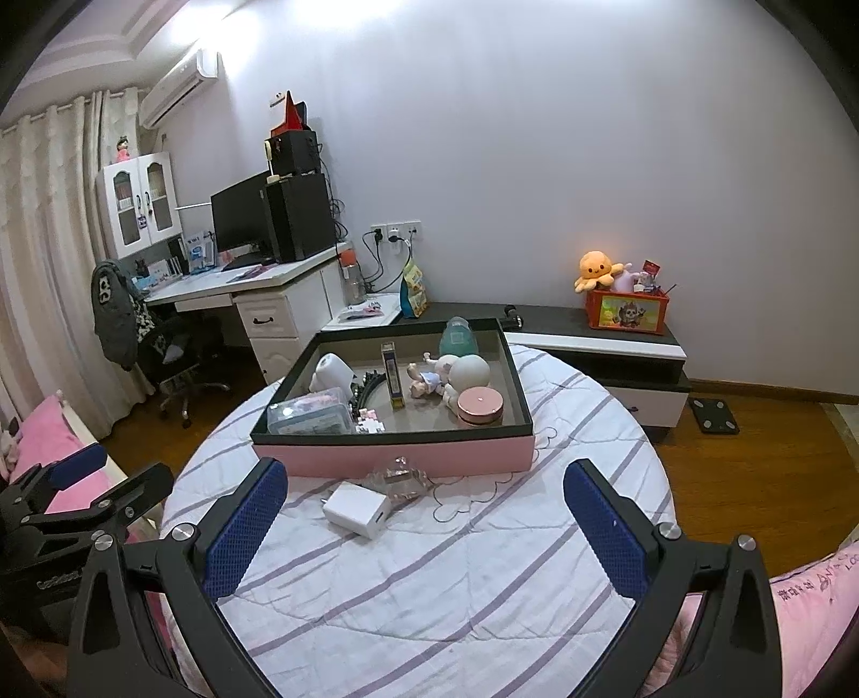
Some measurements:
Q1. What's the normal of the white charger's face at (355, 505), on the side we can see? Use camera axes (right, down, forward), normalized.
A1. x=-0.11, y=-0.90, z=-0.41

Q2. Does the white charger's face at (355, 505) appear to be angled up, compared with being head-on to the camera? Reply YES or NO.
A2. YES

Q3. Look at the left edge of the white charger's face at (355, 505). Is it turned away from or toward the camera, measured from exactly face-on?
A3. away

